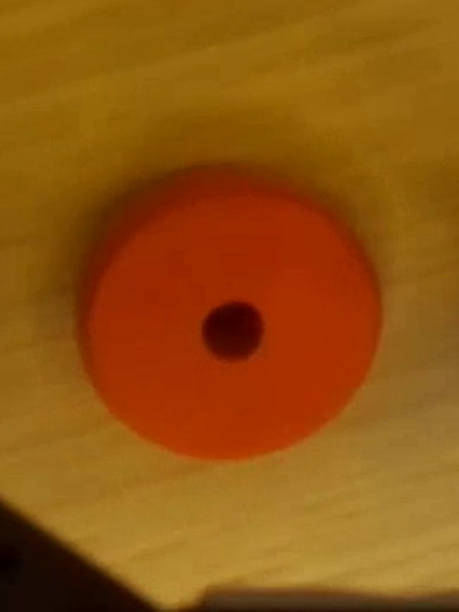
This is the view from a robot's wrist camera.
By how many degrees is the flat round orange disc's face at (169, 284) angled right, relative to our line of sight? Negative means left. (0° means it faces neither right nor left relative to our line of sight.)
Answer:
8
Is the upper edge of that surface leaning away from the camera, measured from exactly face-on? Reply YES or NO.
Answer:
NO
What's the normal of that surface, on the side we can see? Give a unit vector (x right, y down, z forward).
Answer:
[0.17, 0.41, -0.90]
